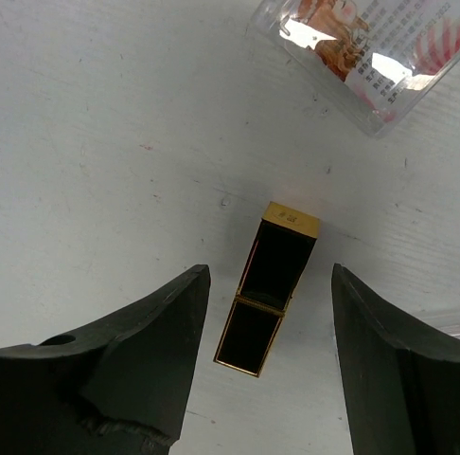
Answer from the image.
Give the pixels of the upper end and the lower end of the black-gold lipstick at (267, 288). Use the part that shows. (296, 211) and (237, 370)
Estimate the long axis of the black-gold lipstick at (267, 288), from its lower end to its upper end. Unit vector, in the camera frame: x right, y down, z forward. x=0.26, y=-0.87, z=-0.42
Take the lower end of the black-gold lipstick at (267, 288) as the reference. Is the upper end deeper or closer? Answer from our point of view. closer
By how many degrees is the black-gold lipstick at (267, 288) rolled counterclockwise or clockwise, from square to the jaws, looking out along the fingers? 20 degrees clockwise
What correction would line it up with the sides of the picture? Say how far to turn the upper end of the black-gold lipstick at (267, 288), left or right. turn it 20 degrees left
